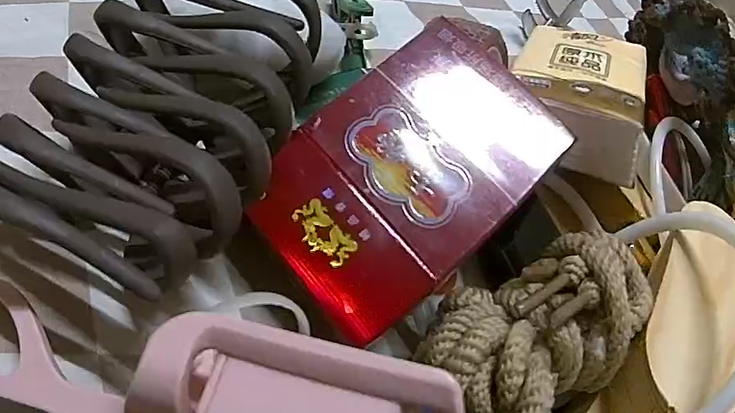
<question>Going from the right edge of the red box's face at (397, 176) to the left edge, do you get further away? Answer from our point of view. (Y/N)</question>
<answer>N</answer>
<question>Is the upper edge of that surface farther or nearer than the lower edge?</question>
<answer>farther</answer>
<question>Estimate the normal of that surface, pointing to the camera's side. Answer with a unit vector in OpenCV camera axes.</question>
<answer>[0.12, -0.40, -0.91]</answer>
